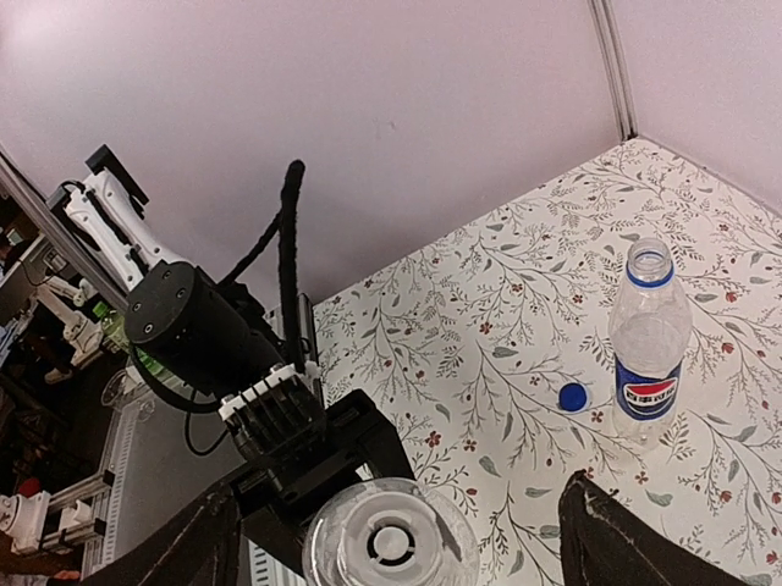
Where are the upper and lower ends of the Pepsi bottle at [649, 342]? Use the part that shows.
[646, 238] and [642, 446]
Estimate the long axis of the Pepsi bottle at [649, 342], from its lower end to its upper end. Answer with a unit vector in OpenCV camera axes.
[-0.40, -0.75, -0.52]
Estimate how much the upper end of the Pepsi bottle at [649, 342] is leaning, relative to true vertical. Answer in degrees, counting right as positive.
-2
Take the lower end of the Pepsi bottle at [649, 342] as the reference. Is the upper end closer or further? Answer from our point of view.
closer
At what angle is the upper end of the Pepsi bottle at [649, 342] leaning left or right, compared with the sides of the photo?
1 deg right
